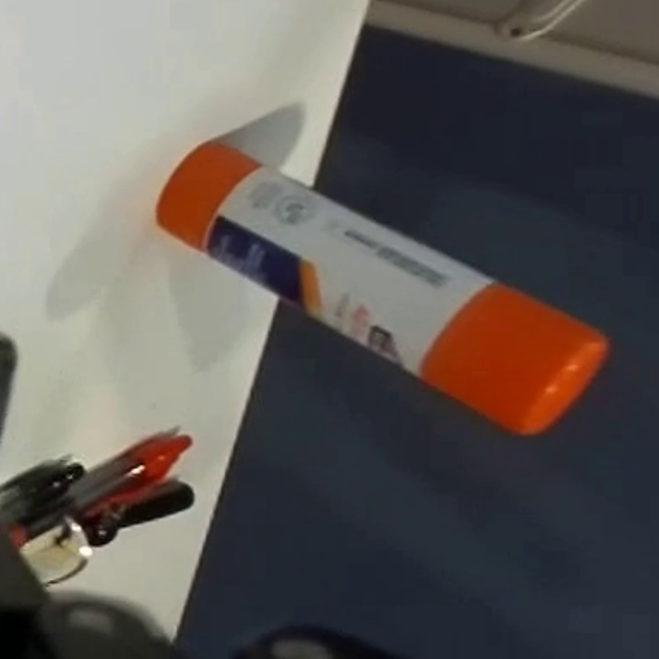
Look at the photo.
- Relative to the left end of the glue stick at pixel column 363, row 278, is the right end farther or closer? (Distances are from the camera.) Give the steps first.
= Ends: right column 577, row 397; left column 173, row 172
Axis, left to right (right, down, forward): [0.79, 0.54, -0.29]
Result: Closer
